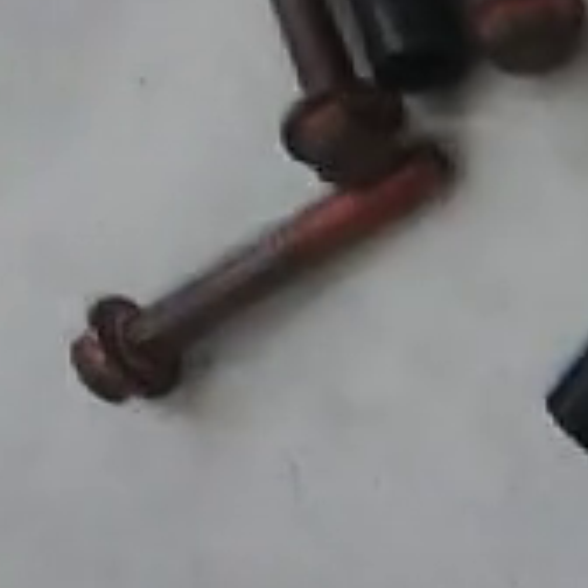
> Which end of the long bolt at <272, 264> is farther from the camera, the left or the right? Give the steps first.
Ends: right <449, 158>; left <80, 379>
Axis, left to right (right, down, forward): [0.77, -0.48, -0.42]
Result: left
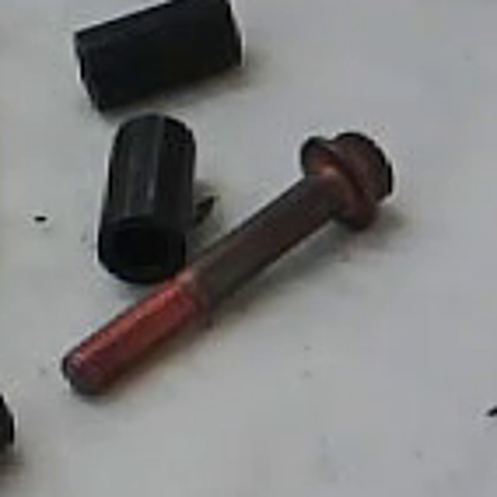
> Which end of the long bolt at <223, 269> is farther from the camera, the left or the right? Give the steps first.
Ends: right <381, 150>; left <71, 385>
Axis, left to right (right, down, forward): [0.73, -0.55, 0.41]
Result: right
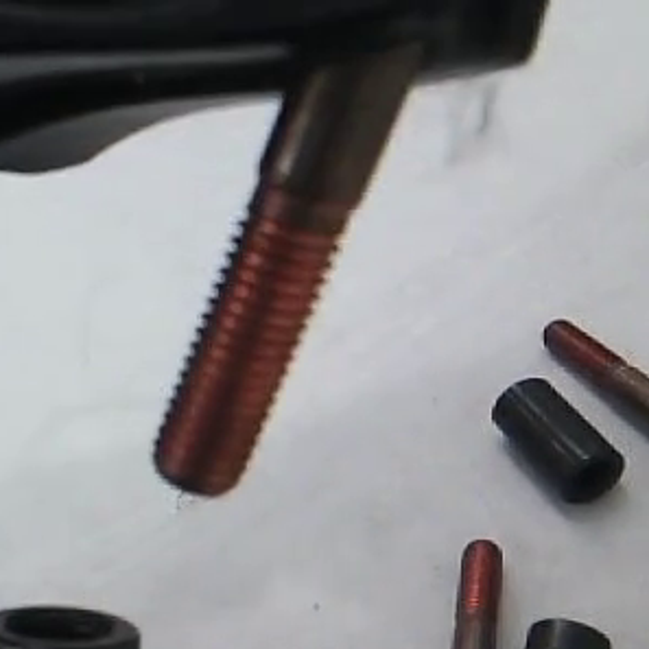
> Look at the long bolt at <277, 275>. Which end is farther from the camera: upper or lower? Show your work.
Ends: upper <370, 29>; lower <194, 495>
Axis, lower to upper (right, down, forward): [0.34, -0.89, -0.30]
Result: lower
